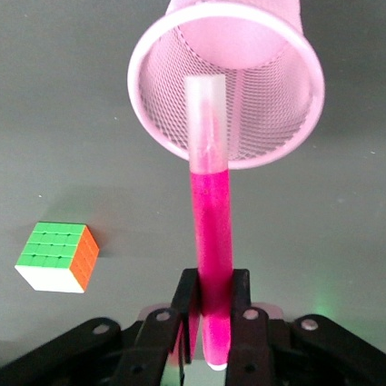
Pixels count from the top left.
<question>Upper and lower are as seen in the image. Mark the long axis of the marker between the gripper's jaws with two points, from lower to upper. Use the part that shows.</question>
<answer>[221, 369] and [202, 74]</answer>
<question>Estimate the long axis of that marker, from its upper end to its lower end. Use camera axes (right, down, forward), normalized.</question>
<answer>x=0.08, y=0.93, z=0.37</answer>
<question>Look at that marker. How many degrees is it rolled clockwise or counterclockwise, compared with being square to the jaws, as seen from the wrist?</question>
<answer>CCW by 1 degree</answer>
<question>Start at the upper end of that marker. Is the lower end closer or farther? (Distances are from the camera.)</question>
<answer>farther</answer>
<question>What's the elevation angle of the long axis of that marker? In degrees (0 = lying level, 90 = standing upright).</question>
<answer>28 degrees</answer>
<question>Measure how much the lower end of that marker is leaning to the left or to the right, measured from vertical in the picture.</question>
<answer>right by 4 degrees</answer>
